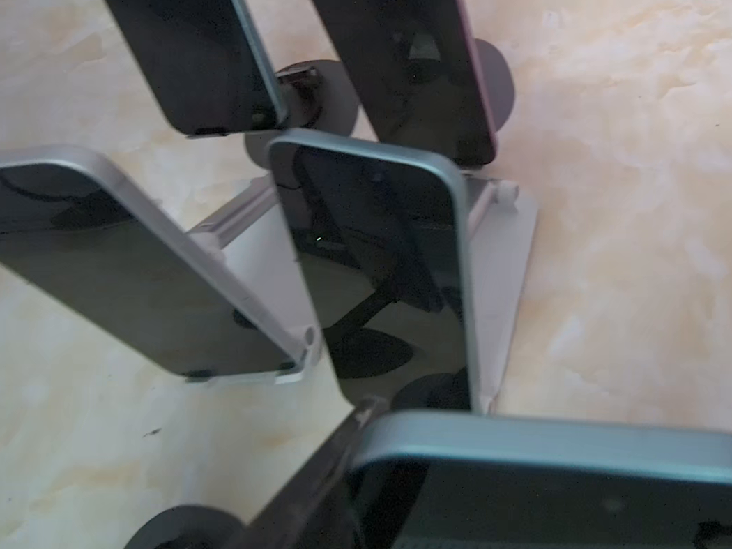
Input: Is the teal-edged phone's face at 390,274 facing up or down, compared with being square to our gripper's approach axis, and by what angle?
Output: down by 5 deg
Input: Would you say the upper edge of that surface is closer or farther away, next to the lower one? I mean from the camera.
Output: closer
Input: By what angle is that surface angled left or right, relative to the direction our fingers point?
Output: left by 14 deg
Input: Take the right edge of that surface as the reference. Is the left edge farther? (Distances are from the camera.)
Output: yep
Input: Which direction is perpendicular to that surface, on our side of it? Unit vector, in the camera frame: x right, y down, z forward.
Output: (-0.50, 0.66, -0.56)
